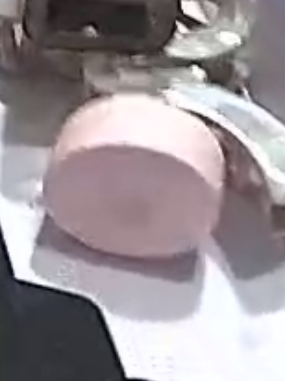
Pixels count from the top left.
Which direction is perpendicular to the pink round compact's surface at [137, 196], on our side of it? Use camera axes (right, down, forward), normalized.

x=-0.12, y=0.74, z=-0.66

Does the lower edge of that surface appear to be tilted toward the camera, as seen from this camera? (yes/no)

No.

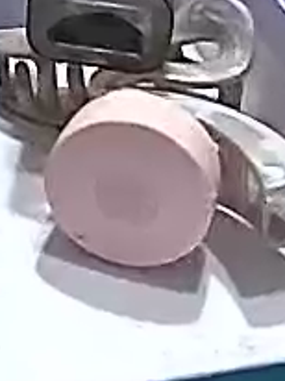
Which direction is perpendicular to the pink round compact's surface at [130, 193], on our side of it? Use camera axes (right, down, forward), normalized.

x=-0.16, y=0.55, z=-0.82

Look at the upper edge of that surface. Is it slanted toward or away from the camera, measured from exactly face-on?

Toward.

